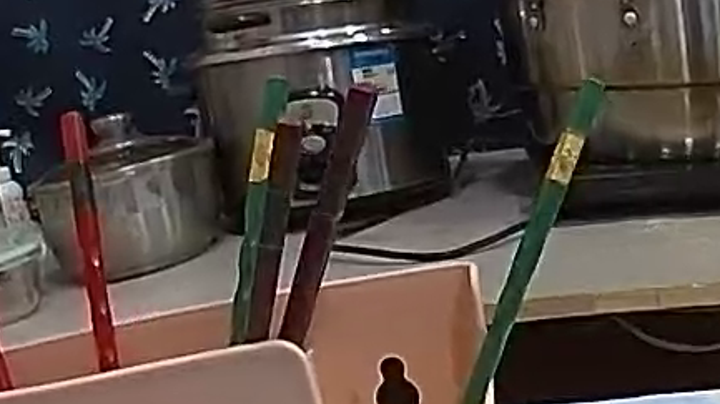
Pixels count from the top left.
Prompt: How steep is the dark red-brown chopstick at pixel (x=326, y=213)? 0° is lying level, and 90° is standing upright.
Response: 63°

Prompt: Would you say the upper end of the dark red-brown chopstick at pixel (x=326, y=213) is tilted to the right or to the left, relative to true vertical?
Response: To the right

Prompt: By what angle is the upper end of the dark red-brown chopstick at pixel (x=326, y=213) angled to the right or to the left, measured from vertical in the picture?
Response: 16° to the right

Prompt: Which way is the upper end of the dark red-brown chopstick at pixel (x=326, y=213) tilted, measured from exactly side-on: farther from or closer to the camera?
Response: Closer to the camera

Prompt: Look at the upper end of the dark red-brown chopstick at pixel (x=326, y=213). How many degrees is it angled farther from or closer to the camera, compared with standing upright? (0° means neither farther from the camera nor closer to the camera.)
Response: 6° closer to the camera

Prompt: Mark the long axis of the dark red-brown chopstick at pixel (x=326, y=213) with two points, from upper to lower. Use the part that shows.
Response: (x=365, y=86) and (x=289, y=342)

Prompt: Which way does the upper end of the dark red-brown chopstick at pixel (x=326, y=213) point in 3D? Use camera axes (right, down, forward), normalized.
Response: [0.28, -0.93, -0.23]

